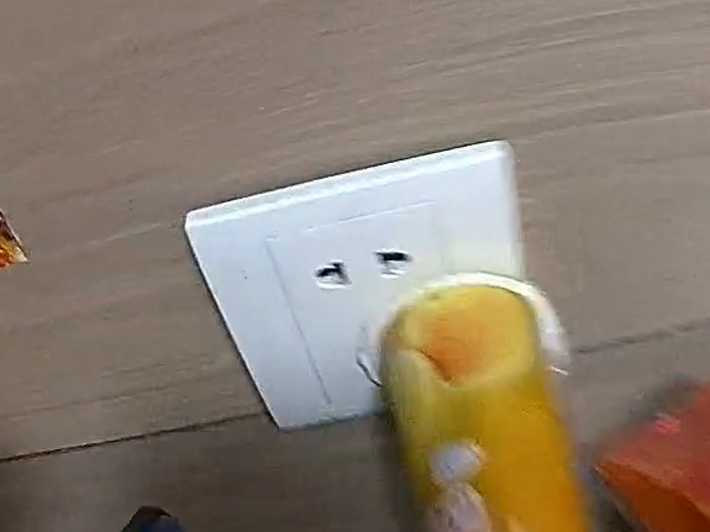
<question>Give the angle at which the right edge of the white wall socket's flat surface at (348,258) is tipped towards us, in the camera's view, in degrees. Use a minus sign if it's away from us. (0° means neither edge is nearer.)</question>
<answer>-2</answer>
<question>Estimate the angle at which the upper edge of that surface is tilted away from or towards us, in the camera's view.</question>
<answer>34° towards</answer>
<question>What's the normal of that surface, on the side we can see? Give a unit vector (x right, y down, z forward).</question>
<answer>x=0.03, y=0.57, z=-0.82</answer>
